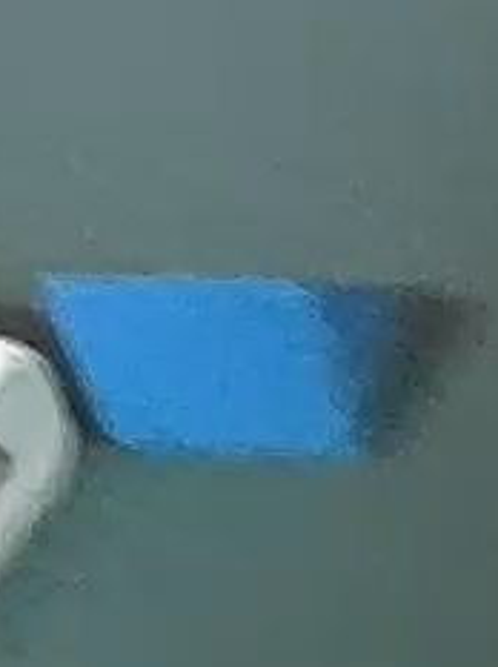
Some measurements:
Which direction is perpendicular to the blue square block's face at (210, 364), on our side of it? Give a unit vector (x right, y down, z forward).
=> x=-0.26, y=0.67, z=-0.69
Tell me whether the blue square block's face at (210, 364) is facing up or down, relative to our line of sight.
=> down
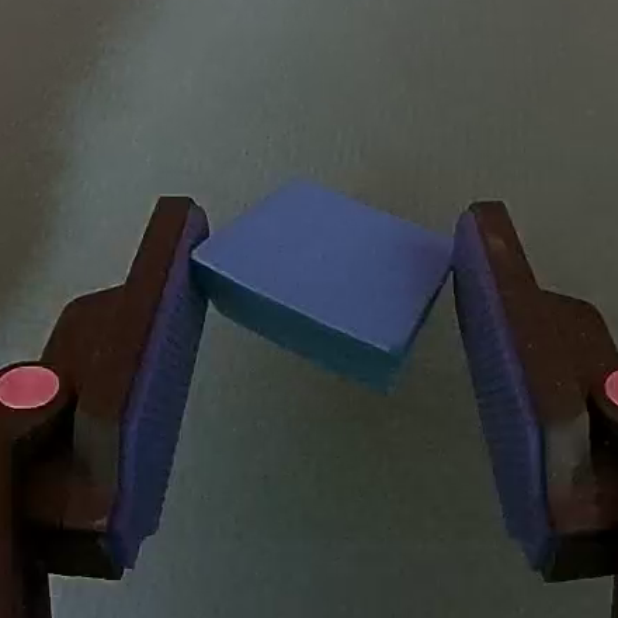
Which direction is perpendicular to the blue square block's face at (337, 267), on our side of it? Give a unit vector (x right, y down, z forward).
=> x=0.19, y=-0.74, z=-0.64
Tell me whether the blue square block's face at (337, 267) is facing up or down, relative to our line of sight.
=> up
